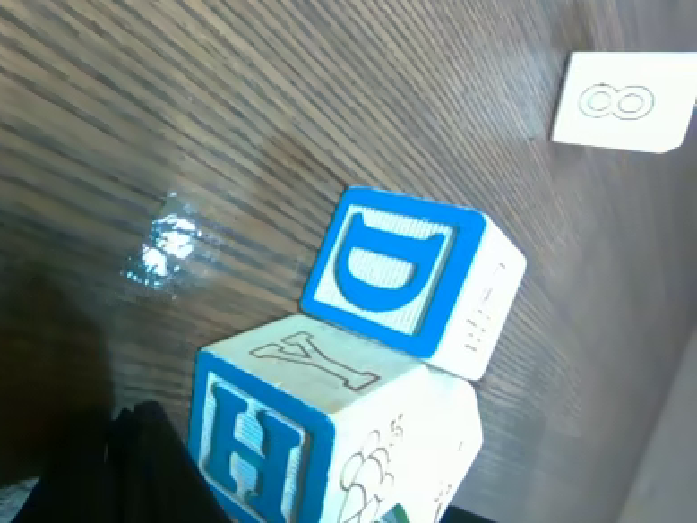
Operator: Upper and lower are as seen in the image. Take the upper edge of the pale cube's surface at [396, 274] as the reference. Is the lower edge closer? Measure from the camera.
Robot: yes
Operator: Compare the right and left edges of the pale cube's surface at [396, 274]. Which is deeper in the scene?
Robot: the left edge
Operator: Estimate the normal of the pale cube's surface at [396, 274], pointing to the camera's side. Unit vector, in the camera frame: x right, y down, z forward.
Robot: (-0.42, -0.24, -0.87)
